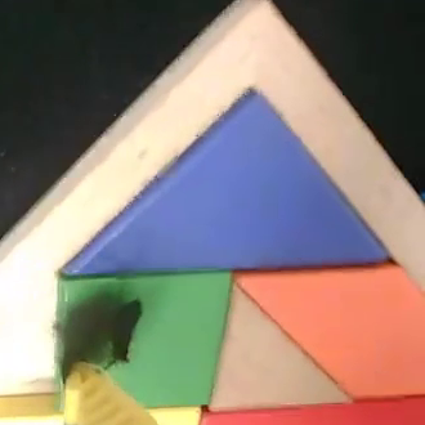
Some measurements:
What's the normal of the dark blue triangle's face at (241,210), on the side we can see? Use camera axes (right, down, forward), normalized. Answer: x=0.33, y=0.41, z=-0.85
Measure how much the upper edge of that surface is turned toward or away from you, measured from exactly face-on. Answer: toward by 26 degrees
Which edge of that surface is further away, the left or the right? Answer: right
